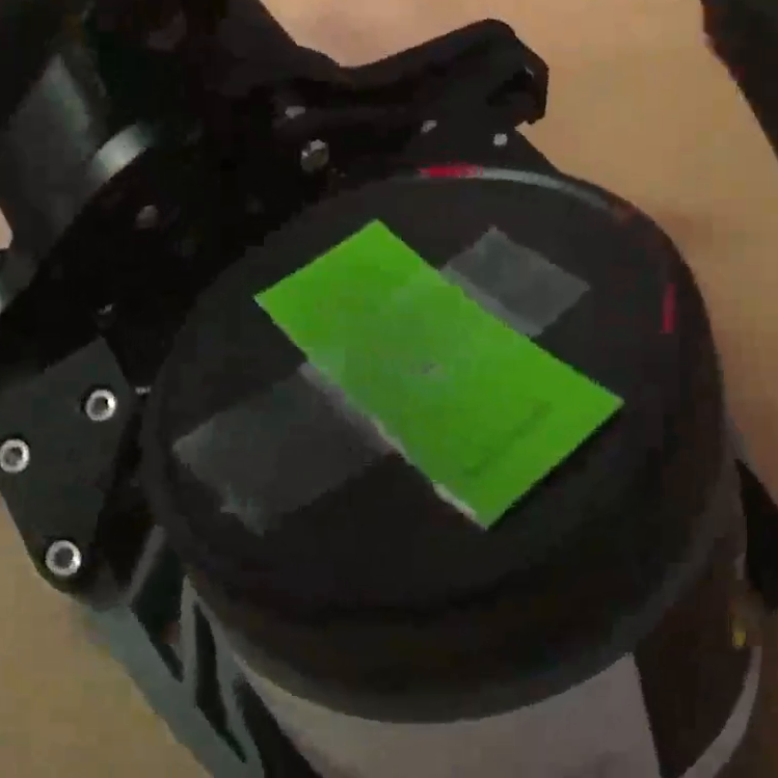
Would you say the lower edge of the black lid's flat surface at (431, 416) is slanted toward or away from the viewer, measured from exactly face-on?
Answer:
Toward the viewer
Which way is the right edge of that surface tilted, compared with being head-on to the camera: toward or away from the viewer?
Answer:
Toward the viewer
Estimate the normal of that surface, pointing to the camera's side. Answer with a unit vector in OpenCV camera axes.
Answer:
(-0.25, -0.64, -0.73)
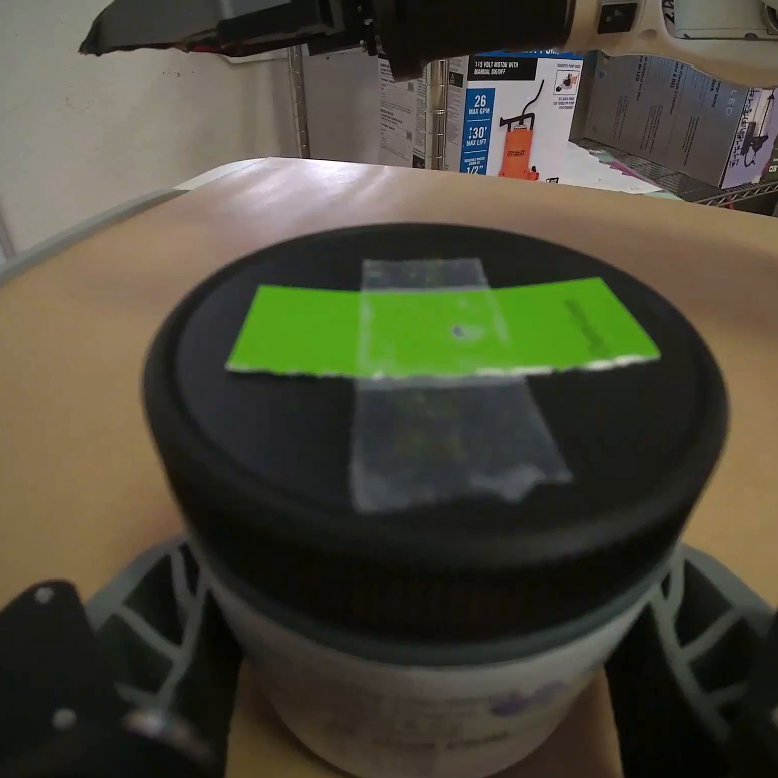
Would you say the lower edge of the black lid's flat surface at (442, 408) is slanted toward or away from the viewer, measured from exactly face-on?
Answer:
Toward the viewer
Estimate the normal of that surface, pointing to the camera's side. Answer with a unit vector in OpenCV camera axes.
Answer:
(-0.02, -0.73, -0.68)
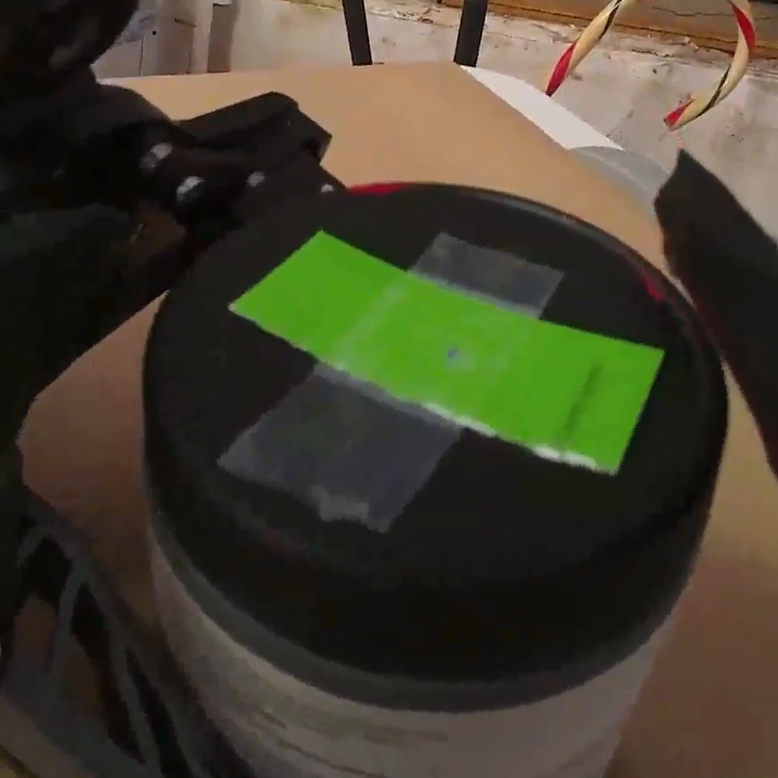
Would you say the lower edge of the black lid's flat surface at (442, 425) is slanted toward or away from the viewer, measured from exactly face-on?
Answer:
Toward the viewer
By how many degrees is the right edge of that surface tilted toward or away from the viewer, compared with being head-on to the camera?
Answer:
Away from the viewer by 5 deg
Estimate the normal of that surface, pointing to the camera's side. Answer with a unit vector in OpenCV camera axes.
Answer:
(0.04, -0.67, -0.75)
